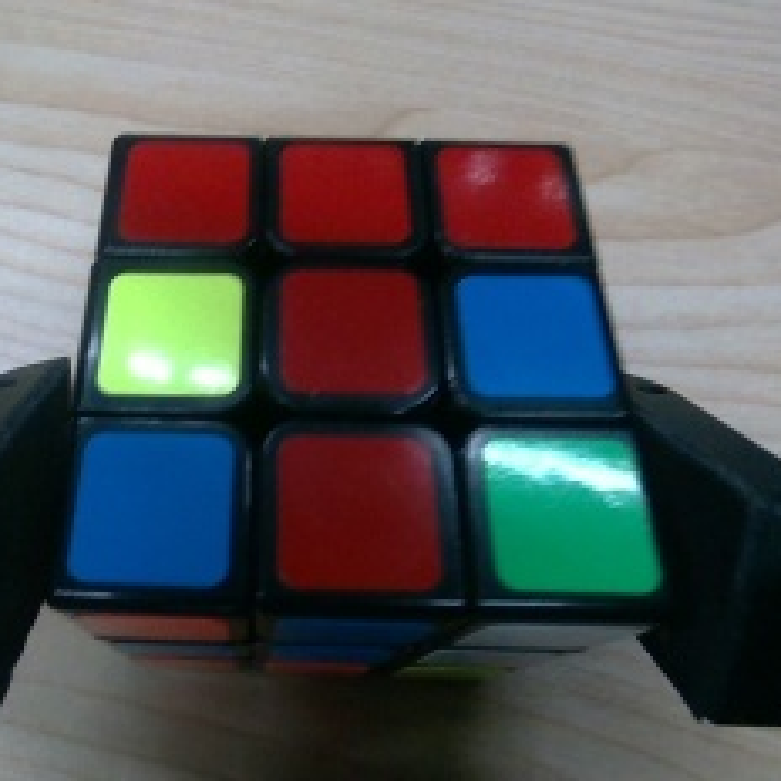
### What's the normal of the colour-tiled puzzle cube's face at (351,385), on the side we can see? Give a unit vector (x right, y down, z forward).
x=0.15, y=-0.44, z=-0.88

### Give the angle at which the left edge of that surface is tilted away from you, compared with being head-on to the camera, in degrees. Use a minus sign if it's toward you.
-7

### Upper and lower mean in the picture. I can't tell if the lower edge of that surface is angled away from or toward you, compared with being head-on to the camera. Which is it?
toward me

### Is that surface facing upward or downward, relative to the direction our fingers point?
upward

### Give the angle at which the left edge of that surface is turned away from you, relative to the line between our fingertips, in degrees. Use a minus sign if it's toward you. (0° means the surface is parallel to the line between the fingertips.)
2

